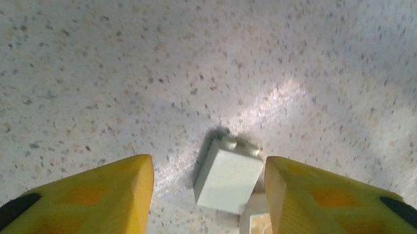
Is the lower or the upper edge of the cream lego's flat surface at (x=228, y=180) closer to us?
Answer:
The upper edge
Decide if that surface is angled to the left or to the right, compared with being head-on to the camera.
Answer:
To the right
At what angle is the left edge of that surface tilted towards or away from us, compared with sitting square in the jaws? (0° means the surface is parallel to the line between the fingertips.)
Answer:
Towards us by 10 degrees
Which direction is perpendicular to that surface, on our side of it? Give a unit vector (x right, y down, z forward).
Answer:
[0.17, 0.37, -0.92]
